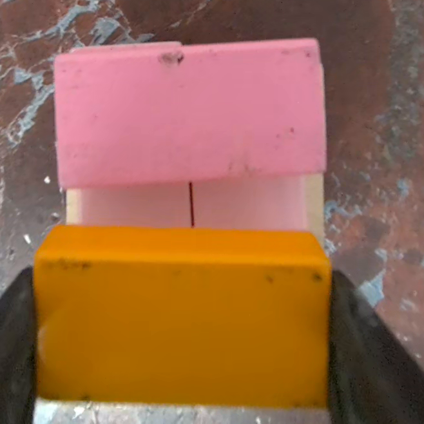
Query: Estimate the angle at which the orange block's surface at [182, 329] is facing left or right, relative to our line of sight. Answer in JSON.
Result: {"direction": "right", "degrees": 2}
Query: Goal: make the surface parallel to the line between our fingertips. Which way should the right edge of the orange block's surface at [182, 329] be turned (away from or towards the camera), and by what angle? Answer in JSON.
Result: {"turn": "none", "degrees": 0}
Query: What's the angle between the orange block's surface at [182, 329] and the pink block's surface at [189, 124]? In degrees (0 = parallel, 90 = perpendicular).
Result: 3°
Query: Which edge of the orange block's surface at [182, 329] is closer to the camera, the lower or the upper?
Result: Upper
